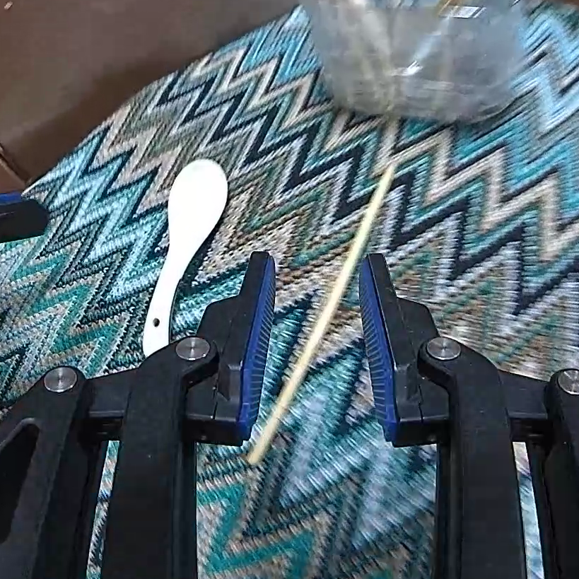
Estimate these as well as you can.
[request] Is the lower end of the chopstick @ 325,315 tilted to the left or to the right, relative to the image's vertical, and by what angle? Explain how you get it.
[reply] Ends: lower 251,464; upper 393,161
Result: left by 25°
